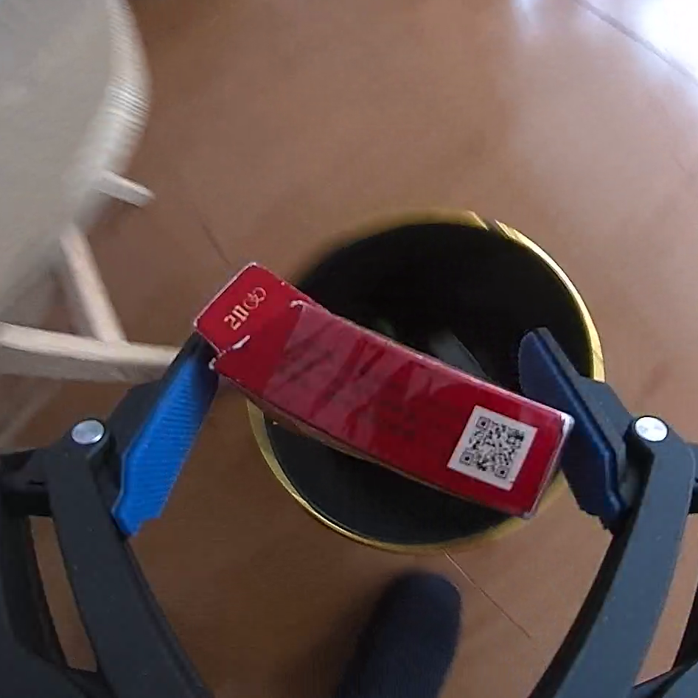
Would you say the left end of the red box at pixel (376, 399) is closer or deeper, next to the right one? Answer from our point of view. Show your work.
Ends: left (205, 304); right (554, 475)
Axis, right to left (right, down, forward): x=-0.84, y=-0.41, z=0.35
Result: Deeper

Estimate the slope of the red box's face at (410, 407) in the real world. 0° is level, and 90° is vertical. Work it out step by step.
Normal (right, down, forward): x=-0.24, y=-0.28, z=-0.93
Up: x=-0.24, y=-0.16, z=-0.96
Result: 7°

